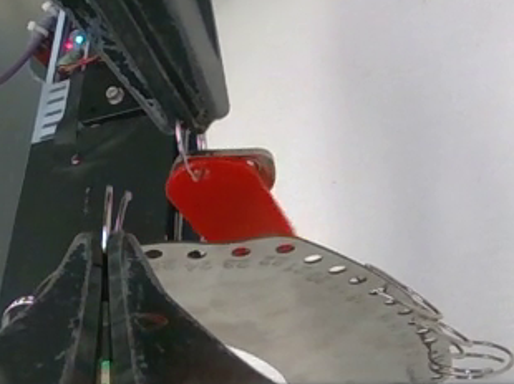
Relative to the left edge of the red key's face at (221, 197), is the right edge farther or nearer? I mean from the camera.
farther
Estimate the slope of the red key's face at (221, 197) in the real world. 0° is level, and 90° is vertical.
74 degrees
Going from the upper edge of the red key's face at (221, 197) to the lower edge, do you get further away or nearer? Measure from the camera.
further away
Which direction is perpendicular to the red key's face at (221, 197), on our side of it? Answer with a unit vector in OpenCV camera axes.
x=0.16, y=0.63, z=-0.76
